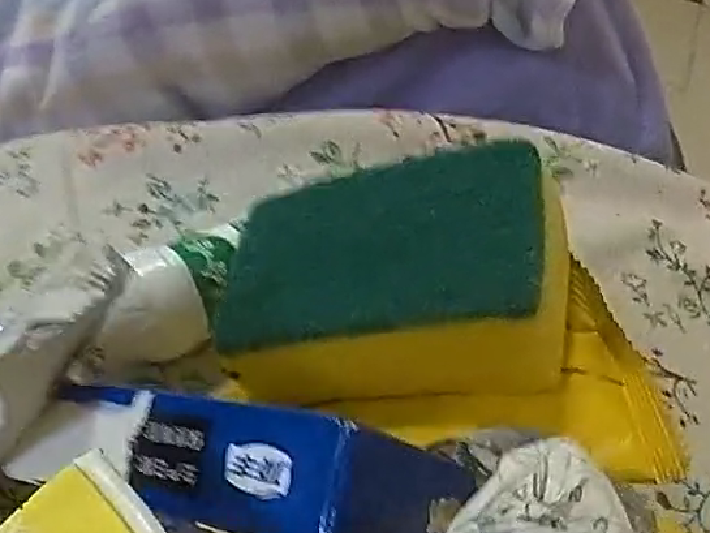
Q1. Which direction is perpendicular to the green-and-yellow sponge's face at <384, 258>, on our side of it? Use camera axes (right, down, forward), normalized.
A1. x=-0.46, y=-0.61, z=-0.64

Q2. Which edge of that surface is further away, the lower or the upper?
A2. Upper

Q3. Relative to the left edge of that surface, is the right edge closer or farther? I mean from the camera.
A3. Closer

